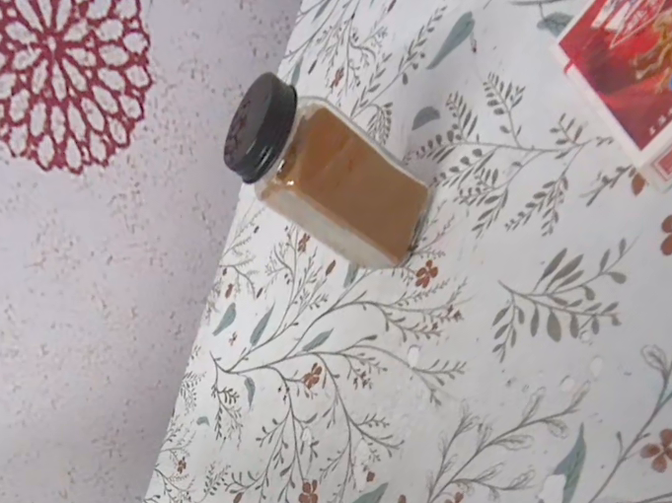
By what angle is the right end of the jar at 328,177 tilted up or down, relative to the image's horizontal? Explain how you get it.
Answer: Ends: right 415,243; left 237,108
Result: down by 37°
